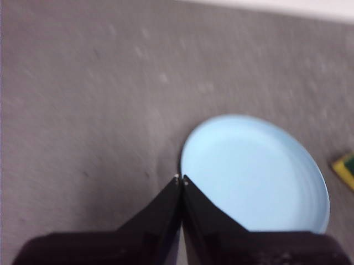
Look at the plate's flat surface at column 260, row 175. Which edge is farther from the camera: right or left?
the right edge

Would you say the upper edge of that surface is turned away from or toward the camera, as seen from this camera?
away from the camera

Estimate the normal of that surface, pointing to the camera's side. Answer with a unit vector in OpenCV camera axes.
x=0.18, y=-0.58, z=-0.80

